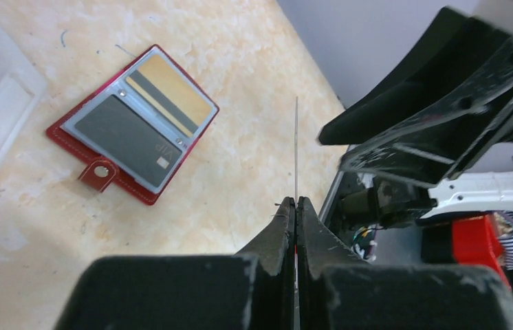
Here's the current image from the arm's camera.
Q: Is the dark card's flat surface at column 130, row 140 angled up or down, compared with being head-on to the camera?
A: up
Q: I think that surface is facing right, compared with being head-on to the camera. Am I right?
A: yes
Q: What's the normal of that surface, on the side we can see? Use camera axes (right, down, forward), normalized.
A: x=0.67, y=-0.34, z=-0.66
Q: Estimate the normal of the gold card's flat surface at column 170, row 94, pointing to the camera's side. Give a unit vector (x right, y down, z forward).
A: x=0.64, y=-0.23, z=-0.74
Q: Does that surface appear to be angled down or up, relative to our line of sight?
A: up
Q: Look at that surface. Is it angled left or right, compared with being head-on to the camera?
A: right
